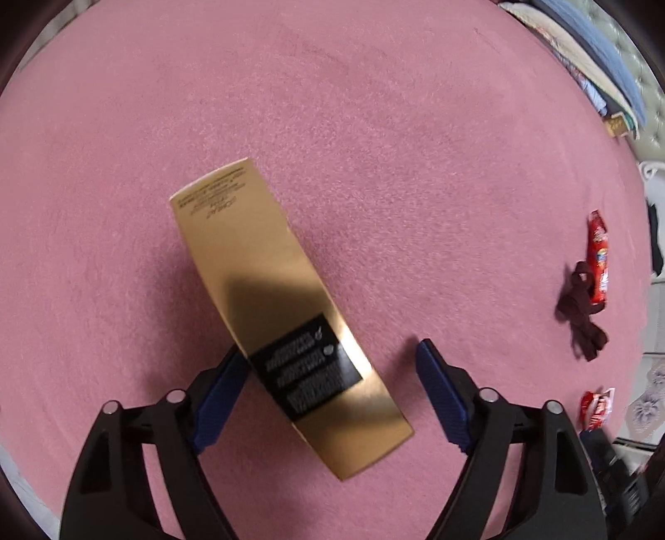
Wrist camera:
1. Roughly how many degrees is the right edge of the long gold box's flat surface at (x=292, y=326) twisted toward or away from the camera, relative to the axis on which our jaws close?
11 degrees away from the camera.
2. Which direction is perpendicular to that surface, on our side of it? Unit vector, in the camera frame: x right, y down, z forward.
x=0.19, y=-0.18, z=-0.96
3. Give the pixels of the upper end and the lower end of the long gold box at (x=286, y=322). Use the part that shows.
(x=208, y=173) and (x=380, y=460)
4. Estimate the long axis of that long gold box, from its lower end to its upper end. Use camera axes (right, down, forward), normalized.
x=-0.51, y=-0.86, z=0.06
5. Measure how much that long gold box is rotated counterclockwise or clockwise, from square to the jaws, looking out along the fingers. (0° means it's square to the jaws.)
32 degrees counterclockwise.
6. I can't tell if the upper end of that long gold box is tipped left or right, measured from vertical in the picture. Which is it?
Left.
